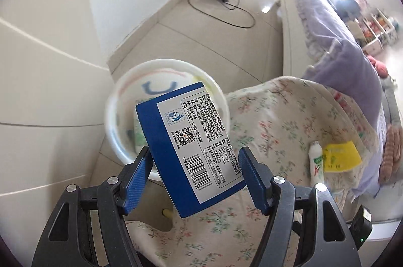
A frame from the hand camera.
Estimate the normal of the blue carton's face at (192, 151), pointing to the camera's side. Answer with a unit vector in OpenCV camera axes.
[0.20, -0.12, -0.97]
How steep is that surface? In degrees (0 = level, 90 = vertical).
8°
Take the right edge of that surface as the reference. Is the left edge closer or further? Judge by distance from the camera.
Closer
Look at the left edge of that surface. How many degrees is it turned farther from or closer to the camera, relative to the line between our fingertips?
9° closer to the camera
